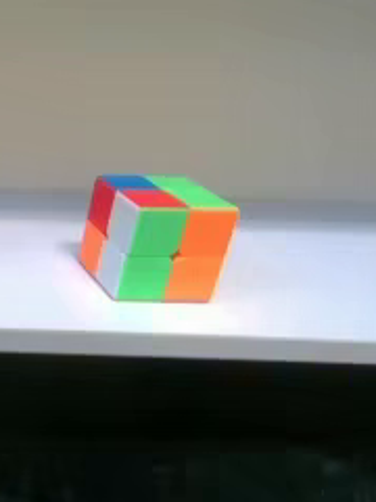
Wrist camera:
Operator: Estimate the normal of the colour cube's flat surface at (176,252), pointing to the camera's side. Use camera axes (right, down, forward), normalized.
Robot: (0.36, 0.45, -0.82)
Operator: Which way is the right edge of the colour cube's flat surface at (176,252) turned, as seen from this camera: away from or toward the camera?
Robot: away
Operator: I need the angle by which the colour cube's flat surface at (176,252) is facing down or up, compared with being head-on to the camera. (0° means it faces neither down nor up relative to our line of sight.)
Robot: down by 29 deg
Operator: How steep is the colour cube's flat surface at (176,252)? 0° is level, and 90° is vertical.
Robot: 87 deg
